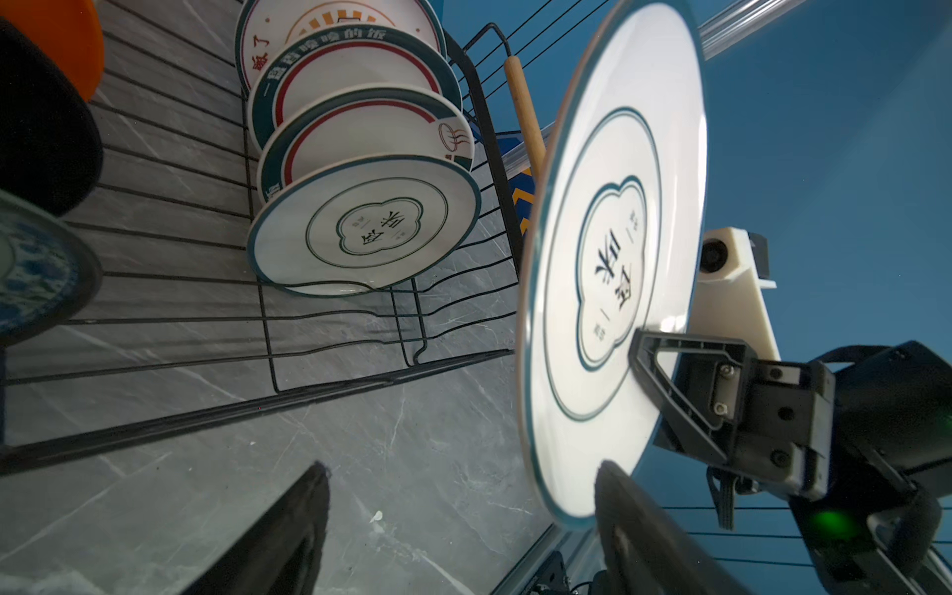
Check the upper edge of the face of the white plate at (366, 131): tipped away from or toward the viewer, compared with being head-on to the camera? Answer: Toward
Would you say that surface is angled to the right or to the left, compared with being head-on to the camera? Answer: Right
